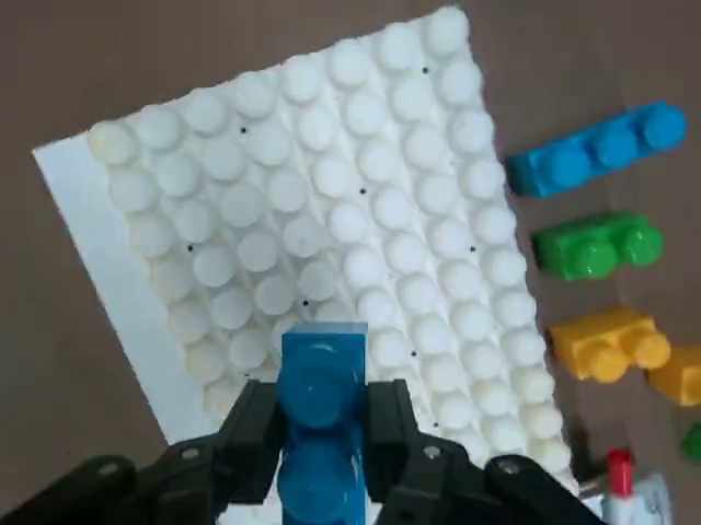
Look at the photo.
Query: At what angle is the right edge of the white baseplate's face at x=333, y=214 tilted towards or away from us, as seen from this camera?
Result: 0°
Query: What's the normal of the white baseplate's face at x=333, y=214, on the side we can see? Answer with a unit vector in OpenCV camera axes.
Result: [0.04, 0.20, -0.98]
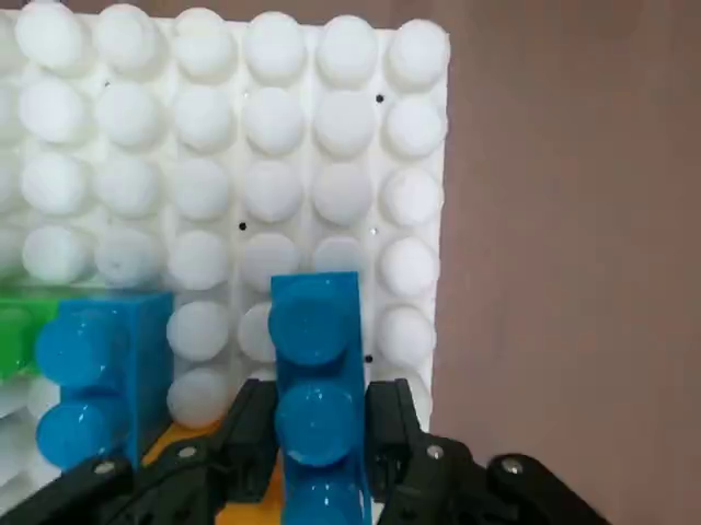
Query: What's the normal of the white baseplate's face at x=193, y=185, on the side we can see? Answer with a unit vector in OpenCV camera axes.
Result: [0.02, 0.06, -1.00]
